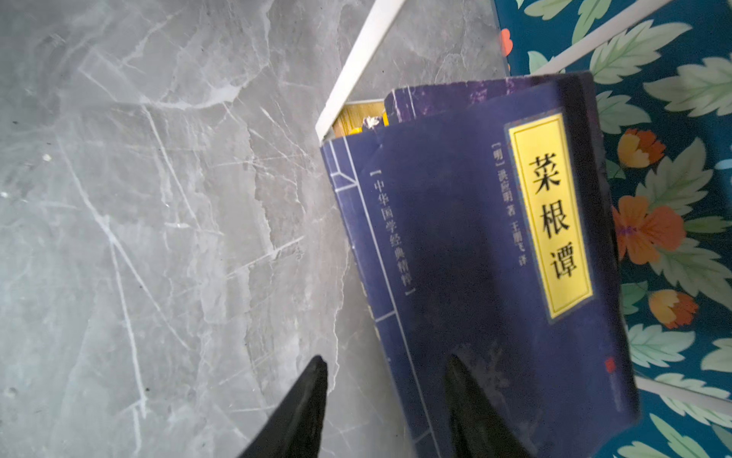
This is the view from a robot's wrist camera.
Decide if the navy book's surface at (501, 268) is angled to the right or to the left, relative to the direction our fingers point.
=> Right.
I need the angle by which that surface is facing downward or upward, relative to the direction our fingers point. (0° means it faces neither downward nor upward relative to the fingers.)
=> Up by 27 degrees.
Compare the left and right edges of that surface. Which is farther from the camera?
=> Right.
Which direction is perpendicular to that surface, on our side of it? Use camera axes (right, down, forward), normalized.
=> [0.27, 0.03, -0.96]
